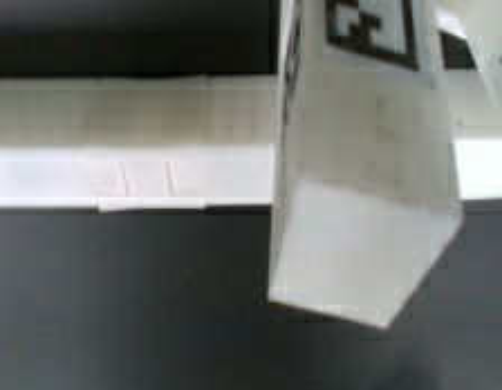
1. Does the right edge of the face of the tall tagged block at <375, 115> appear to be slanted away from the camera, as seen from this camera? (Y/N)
Y
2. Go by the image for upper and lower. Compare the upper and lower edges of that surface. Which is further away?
upper
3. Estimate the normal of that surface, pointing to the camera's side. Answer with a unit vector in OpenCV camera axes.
(0.10, -0.54, -0.84)
